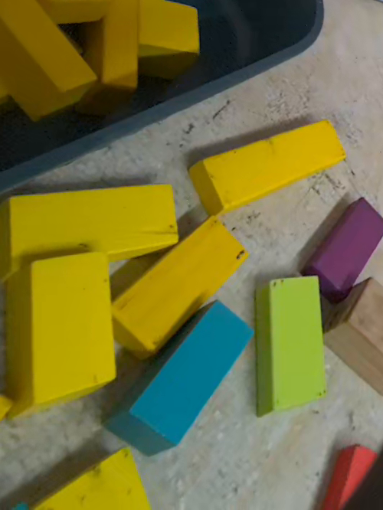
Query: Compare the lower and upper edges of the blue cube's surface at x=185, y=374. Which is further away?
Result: upper
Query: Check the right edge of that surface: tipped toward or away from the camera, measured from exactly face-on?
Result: away
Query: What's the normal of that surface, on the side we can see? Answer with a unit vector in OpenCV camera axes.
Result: x=0.42, y=-0.27, z=-0.86
